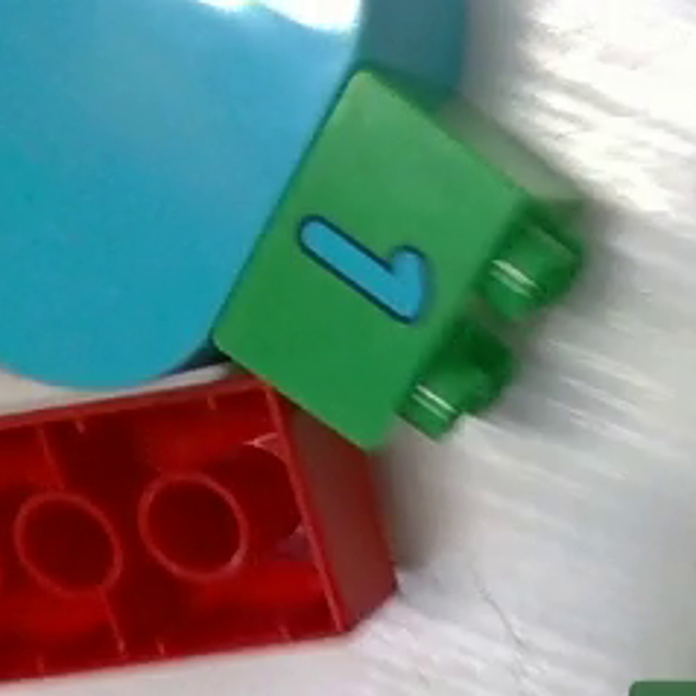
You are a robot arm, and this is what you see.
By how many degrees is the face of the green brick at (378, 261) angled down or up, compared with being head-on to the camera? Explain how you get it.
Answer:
Normal (right, down, forward): [-0.33, 0.10, -0.94]
Result: down by 2 degrees
